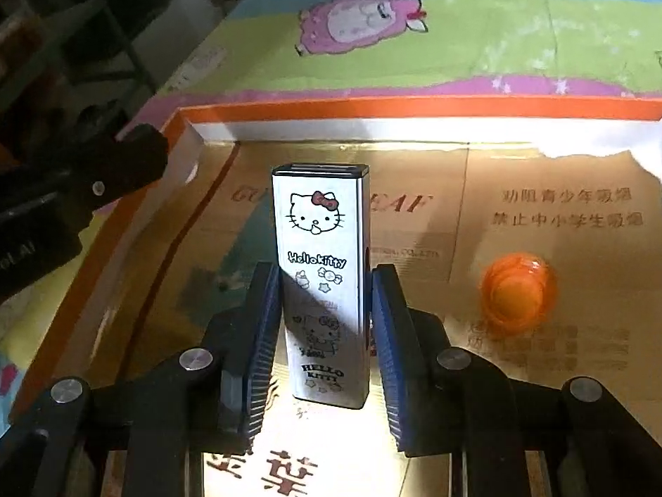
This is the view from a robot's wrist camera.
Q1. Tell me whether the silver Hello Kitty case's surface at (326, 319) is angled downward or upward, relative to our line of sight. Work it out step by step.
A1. Normal (right, down, forward): (-0.28, 0.26, -0.92)
Result: downward

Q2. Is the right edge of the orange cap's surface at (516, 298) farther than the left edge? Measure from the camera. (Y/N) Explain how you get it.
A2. Normal (right, down, forward): (-0.65, -0.08, -0.76)
Result: N

